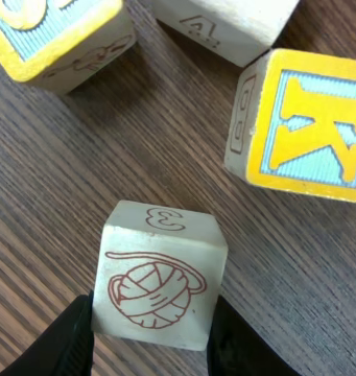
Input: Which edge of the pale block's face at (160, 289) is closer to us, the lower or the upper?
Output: Upper.
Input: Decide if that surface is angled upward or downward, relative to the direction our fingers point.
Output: Up.
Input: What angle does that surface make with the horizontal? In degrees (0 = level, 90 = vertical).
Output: 1°.
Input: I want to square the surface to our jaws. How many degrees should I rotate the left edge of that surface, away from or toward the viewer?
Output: Turn it toward the viewer by 2°.
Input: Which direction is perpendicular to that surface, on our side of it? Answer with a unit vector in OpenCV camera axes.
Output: x=0.03, y=0.18, z=-0.98
